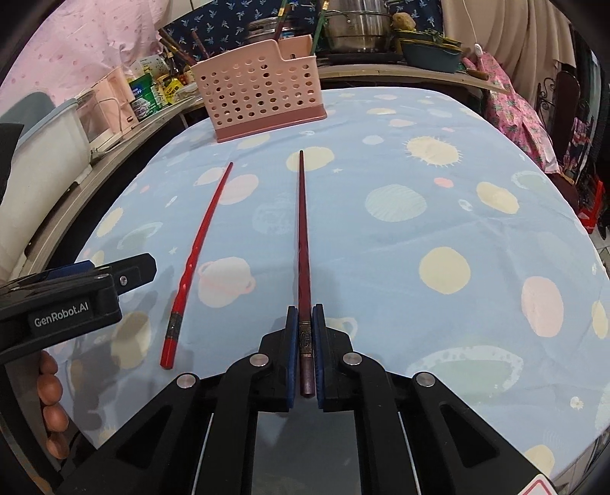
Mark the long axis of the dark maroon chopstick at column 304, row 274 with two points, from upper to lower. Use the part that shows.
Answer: column 301, row 150 and column 307, row 397
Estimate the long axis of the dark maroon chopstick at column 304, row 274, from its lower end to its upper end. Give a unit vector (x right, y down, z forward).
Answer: (-0.02, -0.73, 0.69)
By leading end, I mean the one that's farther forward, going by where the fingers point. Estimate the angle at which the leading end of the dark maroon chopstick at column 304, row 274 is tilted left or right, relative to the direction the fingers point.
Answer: 2° left
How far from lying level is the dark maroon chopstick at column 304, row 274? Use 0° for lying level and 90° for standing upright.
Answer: 2°
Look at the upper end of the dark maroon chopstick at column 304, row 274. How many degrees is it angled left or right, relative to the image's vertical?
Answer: 1° left
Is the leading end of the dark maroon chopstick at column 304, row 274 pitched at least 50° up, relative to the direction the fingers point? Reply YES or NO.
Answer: NO
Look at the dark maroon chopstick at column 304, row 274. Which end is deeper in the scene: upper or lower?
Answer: Upper
